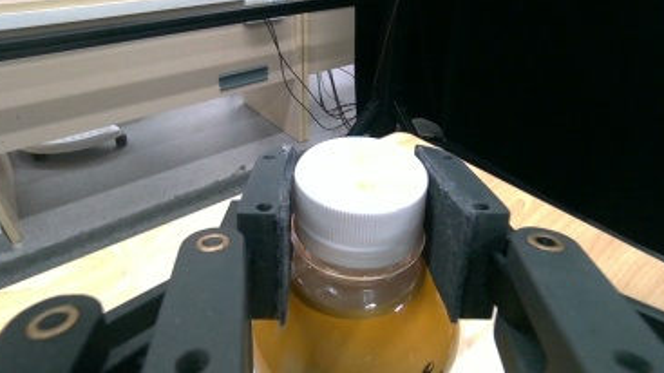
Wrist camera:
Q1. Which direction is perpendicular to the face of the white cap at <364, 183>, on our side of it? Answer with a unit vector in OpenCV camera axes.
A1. x=0.04, y=-0.80, z=-0.60

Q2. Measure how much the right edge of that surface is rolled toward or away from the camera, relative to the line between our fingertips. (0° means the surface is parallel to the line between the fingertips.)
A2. away from the camera by 1 deg

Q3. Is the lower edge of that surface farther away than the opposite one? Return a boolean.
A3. false

